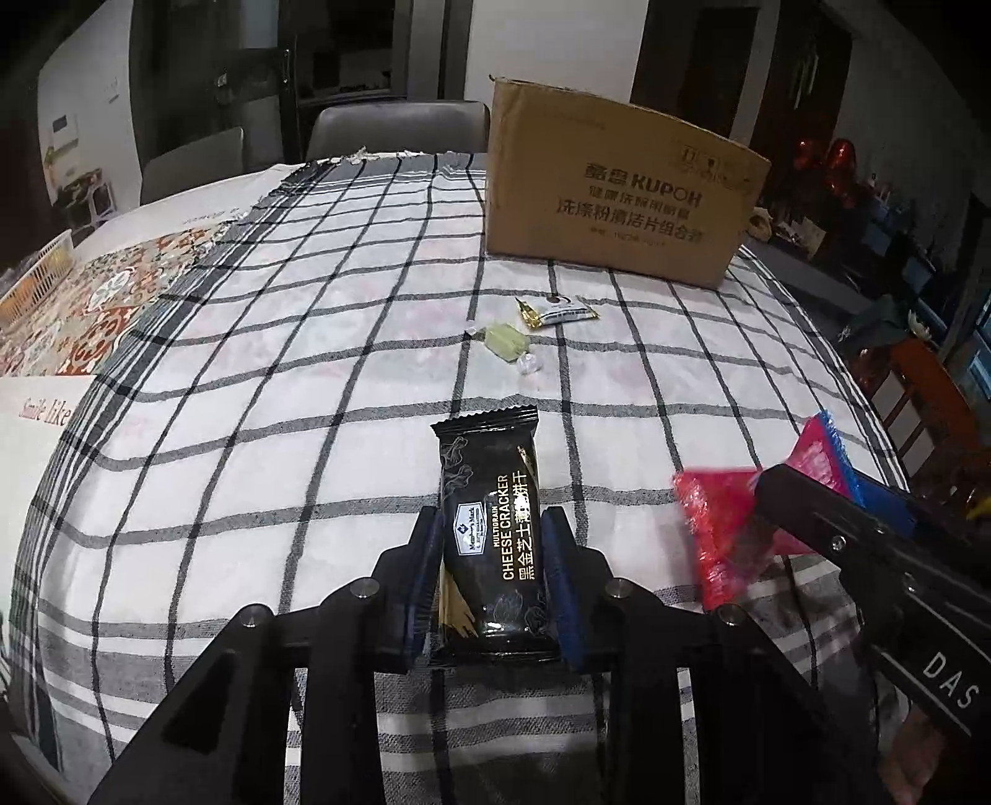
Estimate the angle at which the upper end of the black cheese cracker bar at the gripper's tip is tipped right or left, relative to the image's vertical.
1 degree left
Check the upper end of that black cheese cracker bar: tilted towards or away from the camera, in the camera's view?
away from the camera
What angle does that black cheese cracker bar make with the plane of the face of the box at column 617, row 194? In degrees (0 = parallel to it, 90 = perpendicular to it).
87 degrees
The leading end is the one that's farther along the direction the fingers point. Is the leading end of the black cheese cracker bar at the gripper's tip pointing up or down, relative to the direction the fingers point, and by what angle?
41 degrees up
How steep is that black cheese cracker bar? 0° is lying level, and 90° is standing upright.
5 degrees
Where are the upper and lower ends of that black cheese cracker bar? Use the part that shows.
column 487, row 407 and column 493, row 664
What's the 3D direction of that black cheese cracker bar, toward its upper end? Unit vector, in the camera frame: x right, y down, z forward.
(-0.03, -0.81, 0.59)
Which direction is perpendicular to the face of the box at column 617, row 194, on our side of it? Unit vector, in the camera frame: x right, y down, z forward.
(0.02, 0.78, -0.63)
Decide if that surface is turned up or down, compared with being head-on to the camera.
down
